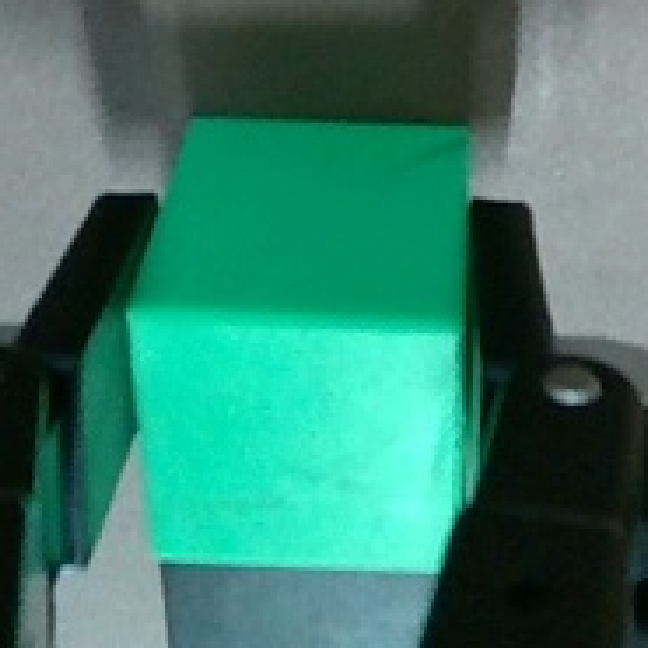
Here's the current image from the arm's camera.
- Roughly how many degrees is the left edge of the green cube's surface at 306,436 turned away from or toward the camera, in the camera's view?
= Away from the camera by 7°
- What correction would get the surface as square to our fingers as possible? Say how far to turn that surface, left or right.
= Turn it right by 3°
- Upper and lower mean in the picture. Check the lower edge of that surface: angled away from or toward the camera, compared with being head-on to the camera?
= Away from the camera
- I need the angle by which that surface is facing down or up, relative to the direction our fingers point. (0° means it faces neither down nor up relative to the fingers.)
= Down by 14°
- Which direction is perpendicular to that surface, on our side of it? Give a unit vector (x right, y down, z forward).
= [-0.09, 0.64, -0.77]
